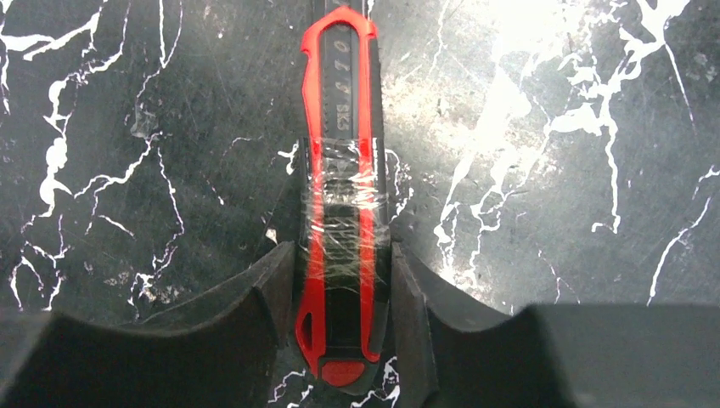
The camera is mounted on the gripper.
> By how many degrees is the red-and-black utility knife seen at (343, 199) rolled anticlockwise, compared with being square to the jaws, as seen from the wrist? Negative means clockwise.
1
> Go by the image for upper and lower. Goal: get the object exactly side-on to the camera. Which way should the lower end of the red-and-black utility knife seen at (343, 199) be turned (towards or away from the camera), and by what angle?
Turn it towards the camera by 6 deg
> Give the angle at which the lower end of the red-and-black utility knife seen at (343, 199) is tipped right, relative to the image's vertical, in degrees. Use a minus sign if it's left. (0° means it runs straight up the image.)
1
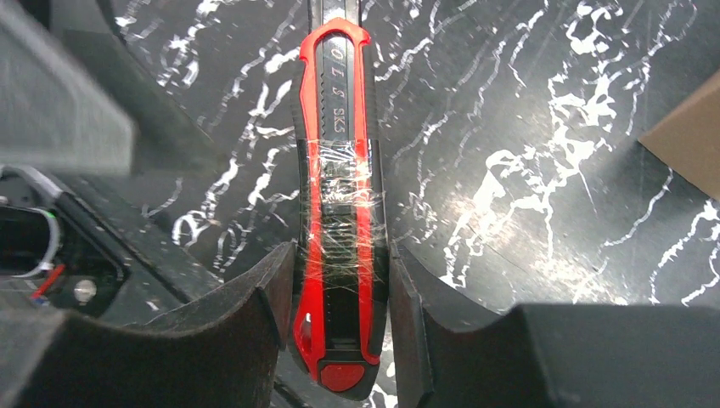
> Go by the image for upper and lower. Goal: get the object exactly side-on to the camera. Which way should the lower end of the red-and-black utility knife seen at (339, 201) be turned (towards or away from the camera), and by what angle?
Turn it away from the camera by 3 deg
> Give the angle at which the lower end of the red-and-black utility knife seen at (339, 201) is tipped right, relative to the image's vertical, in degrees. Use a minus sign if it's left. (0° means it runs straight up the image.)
0
